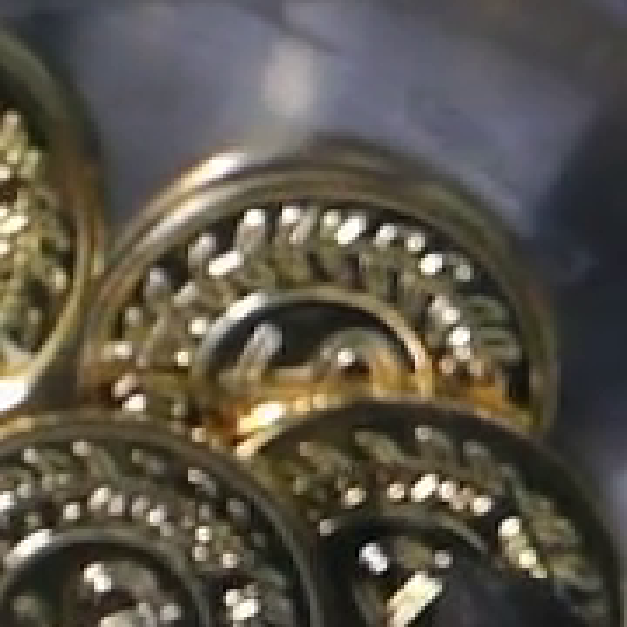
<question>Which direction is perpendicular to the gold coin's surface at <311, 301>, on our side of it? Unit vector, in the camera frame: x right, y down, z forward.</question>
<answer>[0.05, 0.37, -0.93]</answer>
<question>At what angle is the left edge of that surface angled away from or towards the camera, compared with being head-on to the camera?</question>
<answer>3° towards</answer>
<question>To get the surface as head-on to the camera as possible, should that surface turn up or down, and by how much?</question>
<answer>turn it 21° up</answer>
